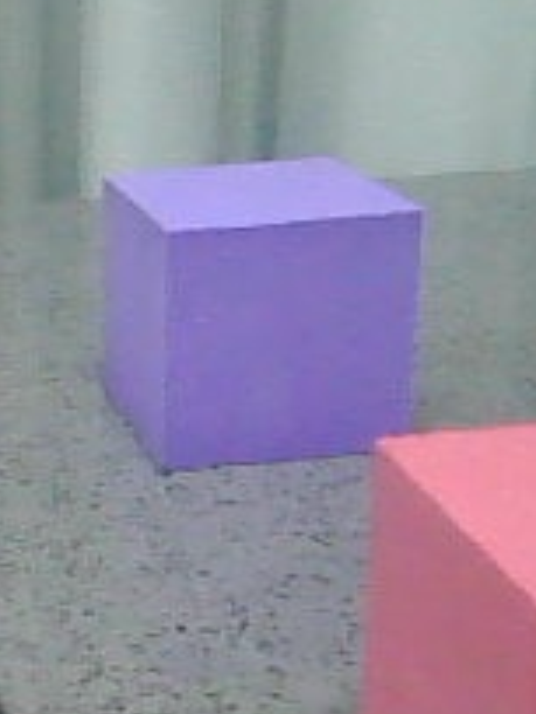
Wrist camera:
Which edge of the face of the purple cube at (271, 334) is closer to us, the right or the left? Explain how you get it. Normal (right, down, forward): (0.32, 0.33, -0.89)
Result: The left edge.
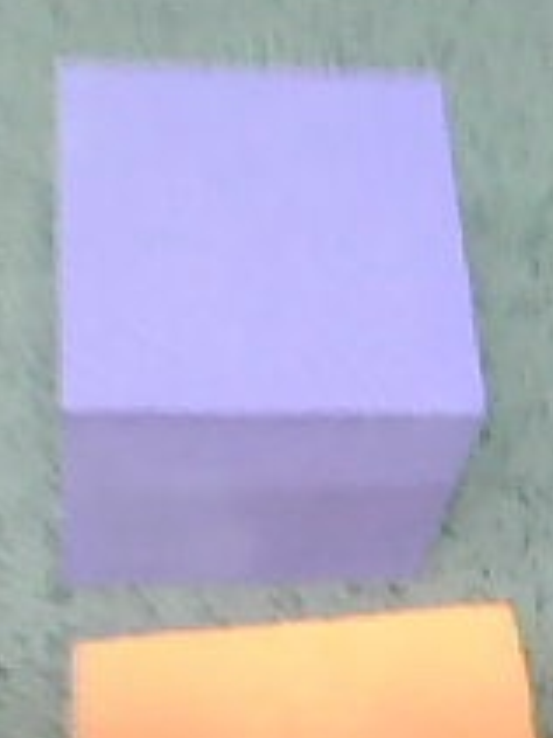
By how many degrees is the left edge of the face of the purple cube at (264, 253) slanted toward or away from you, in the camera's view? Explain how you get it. Normal (right, down, forward): (0.10, -0.49, -0.87)
Result: Toward me by 6 deg.
